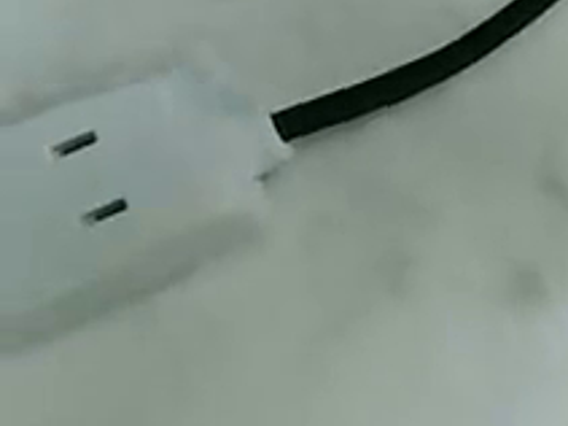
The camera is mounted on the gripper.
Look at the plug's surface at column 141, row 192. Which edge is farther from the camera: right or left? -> the left edge
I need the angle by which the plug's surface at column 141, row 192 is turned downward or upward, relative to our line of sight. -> upward by 8 deg
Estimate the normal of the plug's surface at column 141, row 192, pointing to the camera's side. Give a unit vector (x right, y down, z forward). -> x=-0.32, y=-0.12, z=-0.94
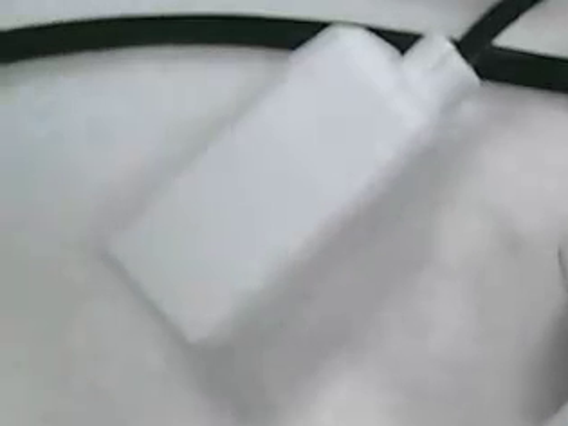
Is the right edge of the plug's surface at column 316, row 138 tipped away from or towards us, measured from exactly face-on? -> towards us
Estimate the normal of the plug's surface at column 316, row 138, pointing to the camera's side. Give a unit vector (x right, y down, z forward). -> x=-0.24, y=0.09, z=-0.97
